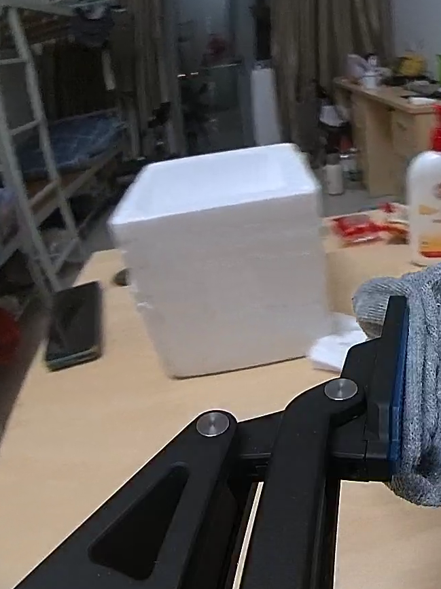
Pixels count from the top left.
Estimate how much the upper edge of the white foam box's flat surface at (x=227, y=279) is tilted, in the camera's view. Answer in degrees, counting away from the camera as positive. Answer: -30
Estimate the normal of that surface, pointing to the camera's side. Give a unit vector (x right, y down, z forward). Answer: (-0.01, 0.53, -0.85)
